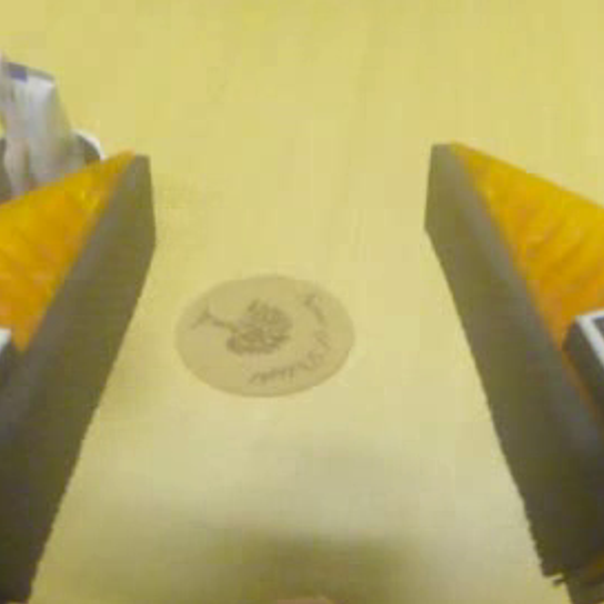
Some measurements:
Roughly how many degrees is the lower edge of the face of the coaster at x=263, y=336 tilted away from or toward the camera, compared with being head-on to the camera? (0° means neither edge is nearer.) Toward the camera by 23°.
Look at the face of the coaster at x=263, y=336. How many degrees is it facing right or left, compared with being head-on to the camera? Left by 7°.
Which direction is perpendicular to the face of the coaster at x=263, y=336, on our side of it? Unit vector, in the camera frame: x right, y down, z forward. x=-0.07, y=-0.43, z=-0.90
